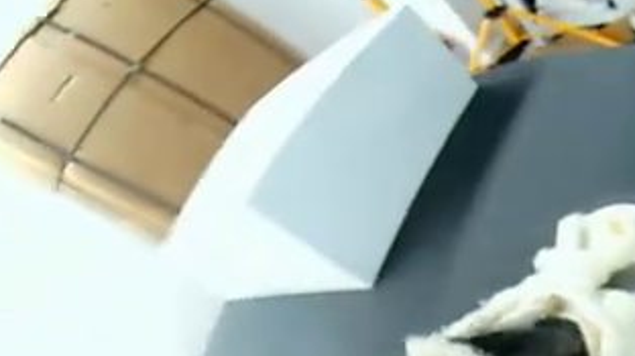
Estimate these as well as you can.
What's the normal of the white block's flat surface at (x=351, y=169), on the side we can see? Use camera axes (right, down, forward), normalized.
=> [0.52, -0.19, -0.83]
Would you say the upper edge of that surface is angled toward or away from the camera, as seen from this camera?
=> away
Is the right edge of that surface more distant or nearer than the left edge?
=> more distant
